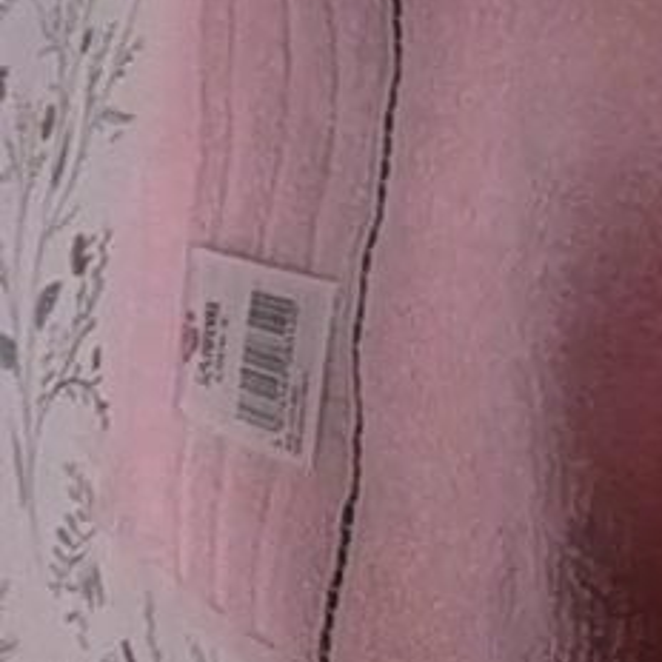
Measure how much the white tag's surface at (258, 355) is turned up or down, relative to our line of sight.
1° down.

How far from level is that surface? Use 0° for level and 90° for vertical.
4°.

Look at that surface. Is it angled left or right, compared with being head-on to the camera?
Left.

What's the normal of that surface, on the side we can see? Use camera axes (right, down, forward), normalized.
(-0.74, 0.00, -0.67)

